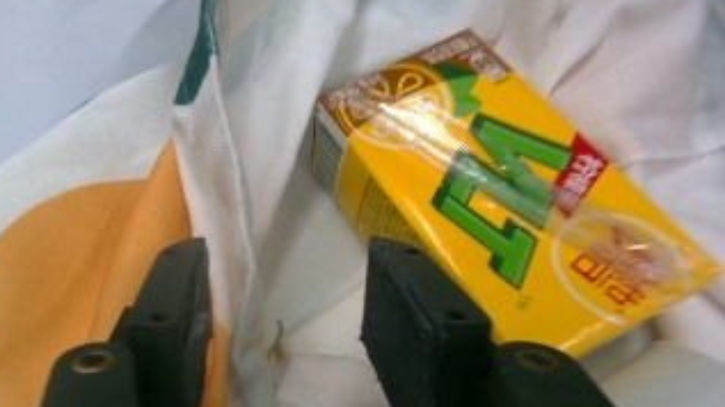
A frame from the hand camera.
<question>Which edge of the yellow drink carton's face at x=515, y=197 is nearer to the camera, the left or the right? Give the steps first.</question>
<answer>Normal (right, down, forward): x=0.15, y=-0.50, z=-0.85
Result: the left edge</answer>
